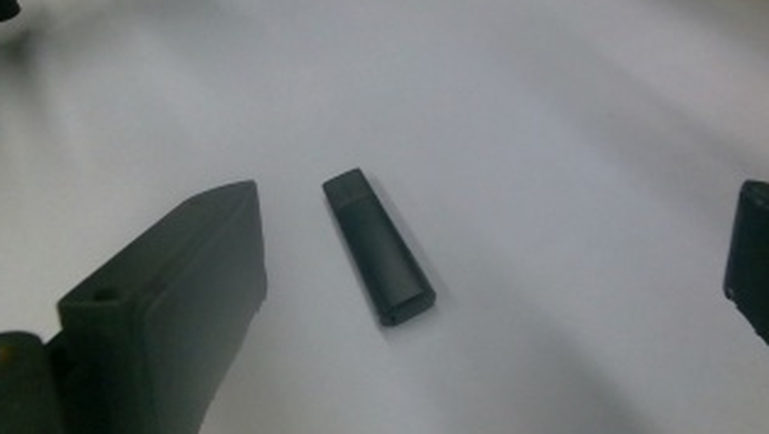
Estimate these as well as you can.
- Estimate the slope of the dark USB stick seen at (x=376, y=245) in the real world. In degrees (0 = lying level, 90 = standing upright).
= 1°
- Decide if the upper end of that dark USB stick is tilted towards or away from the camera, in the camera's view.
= away
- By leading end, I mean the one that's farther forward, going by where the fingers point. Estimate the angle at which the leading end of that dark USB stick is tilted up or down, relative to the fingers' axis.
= up by 26°
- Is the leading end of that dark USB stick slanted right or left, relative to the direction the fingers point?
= left
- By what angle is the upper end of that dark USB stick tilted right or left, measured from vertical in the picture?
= left by 27°
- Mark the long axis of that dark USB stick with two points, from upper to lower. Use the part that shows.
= (x=340, y=175) and (x=413, y=316)
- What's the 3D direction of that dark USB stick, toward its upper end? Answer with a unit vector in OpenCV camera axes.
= (-0.38, -0.68, 0.63)
